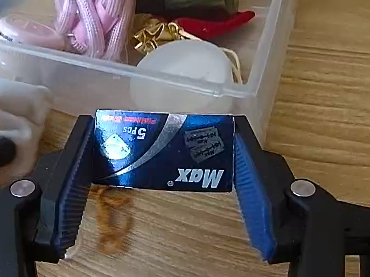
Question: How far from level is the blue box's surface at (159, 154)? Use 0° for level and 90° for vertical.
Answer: 33 degrees.

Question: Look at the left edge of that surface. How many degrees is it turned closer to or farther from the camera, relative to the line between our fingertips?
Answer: 3 degrees farther from the camera.

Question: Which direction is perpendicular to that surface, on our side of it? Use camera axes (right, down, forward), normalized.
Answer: (0.03, -0.02, -1.00)

